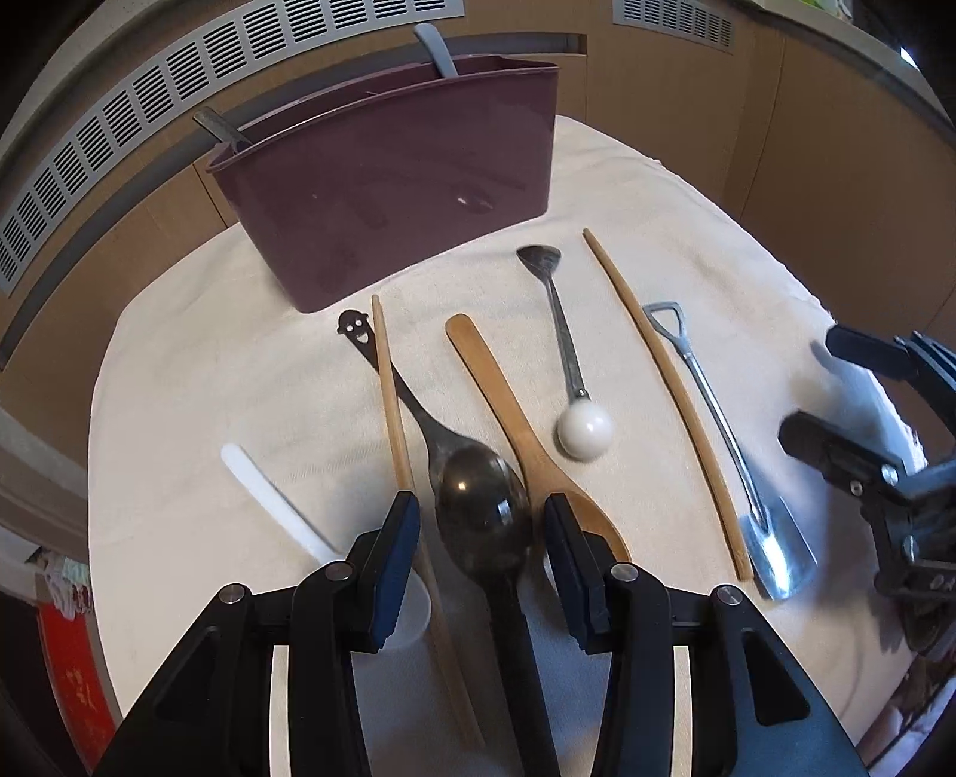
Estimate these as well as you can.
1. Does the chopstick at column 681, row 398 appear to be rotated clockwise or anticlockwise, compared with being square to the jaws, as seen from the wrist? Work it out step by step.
Ends: upper column 583, row 229; lower column 747, row 581
Axis, lower to upper (right, down, forward): (-0.19, -0.83, 0.52)
Fingers: (-0.01, -0.22, 0.97)
Result: Anticlockwise
